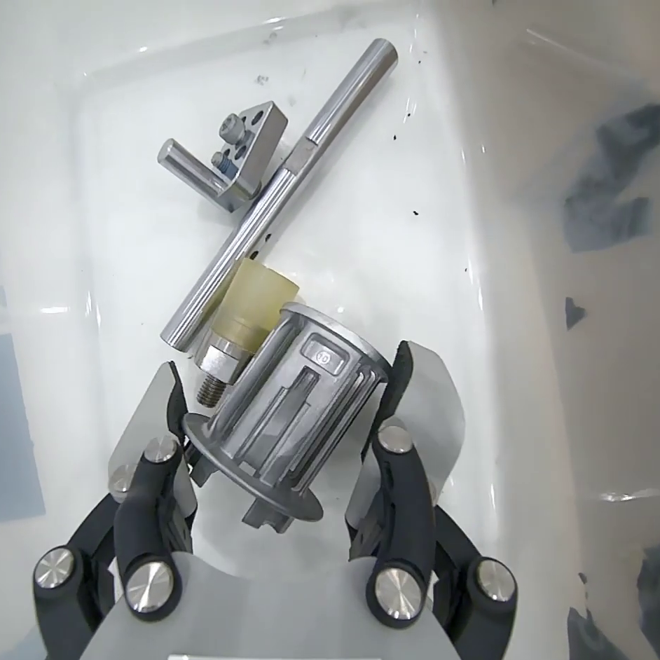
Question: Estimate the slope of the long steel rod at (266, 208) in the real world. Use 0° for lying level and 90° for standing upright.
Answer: 1 degree.

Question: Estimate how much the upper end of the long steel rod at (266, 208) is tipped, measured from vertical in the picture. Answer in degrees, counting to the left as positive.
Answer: -36

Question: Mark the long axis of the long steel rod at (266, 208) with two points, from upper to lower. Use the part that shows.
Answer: (390, 42) and (168, 344)

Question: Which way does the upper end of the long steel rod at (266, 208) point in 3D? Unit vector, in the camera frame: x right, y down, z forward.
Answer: x=0.60, y=-0.80, z=0.06

